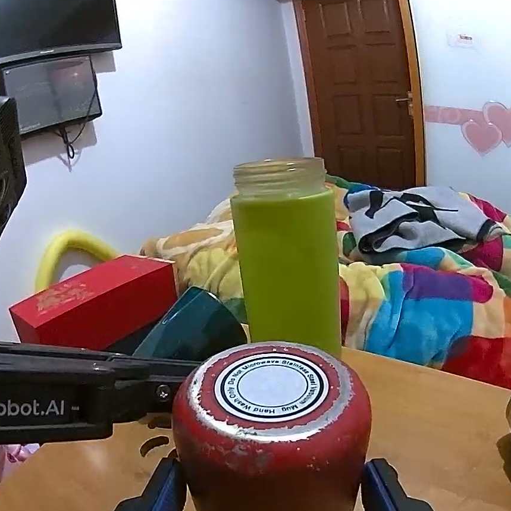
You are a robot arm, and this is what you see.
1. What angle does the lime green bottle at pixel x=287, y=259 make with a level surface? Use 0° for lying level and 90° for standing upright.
89 deg.
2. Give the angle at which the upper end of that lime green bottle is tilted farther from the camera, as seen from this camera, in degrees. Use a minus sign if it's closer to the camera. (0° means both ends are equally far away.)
-20
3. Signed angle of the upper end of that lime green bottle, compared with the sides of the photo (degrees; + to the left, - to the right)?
5
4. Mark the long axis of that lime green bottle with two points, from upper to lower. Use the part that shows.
x=278, y=159 and x=295, y=360
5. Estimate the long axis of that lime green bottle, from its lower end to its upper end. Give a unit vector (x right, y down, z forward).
(-0.12, -0.95, -0.29)
